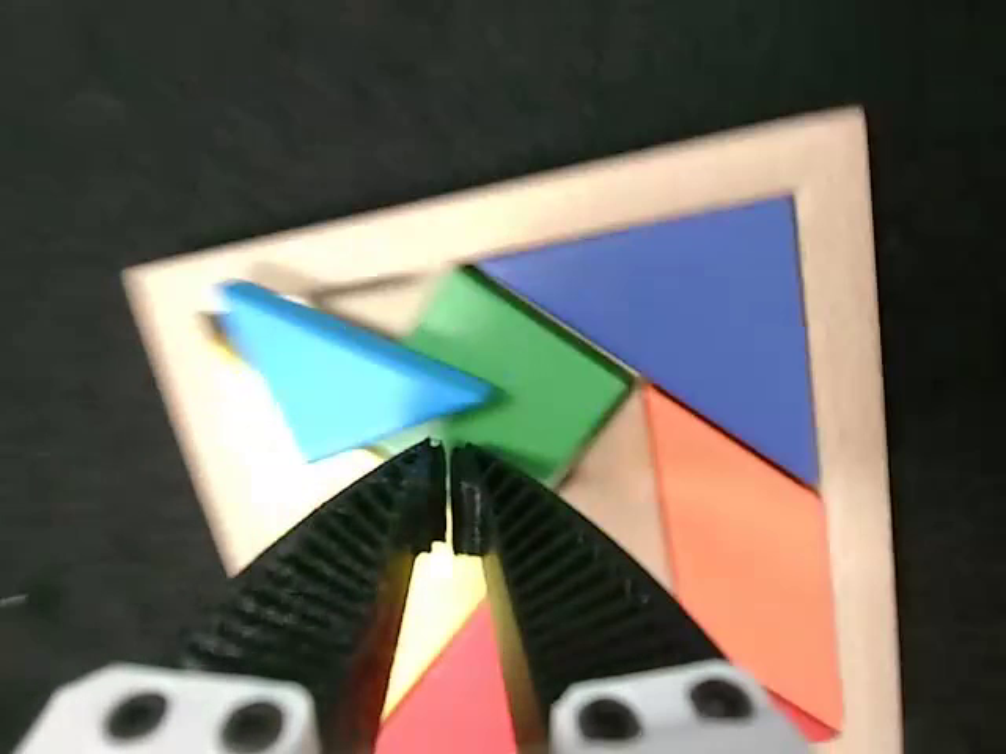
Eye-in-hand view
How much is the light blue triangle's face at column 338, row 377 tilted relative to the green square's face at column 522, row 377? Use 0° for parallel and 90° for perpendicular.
1°
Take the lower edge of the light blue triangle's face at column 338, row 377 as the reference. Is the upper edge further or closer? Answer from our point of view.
closer
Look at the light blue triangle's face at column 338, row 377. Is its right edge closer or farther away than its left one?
closer
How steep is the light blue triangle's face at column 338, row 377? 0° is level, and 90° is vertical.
1°
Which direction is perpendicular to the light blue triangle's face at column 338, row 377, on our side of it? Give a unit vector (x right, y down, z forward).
[-0.16, 0.33, -0.93]
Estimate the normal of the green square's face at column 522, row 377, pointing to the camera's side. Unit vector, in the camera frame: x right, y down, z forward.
[-0.17, 0.35, -0.92]
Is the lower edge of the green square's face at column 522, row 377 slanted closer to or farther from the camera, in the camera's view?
farther
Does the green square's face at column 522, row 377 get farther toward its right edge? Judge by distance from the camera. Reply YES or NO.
NO
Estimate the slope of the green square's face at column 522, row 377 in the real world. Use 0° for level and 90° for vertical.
2°
